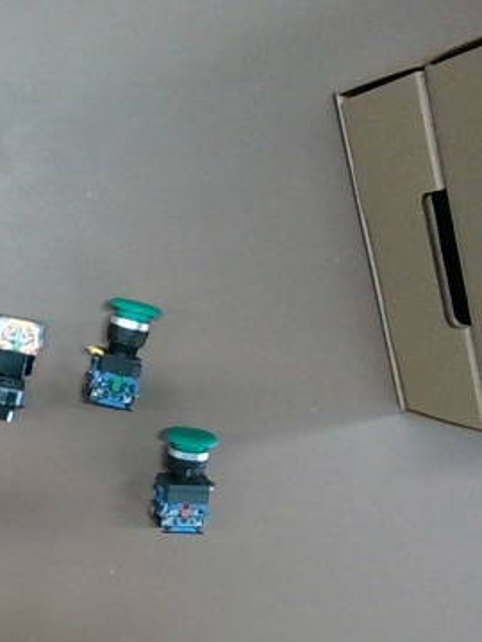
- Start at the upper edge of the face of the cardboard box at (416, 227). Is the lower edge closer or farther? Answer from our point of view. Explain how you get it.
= Normal (right, down, forward): [-0.88, 0.30, -0.37]
Result: Farther
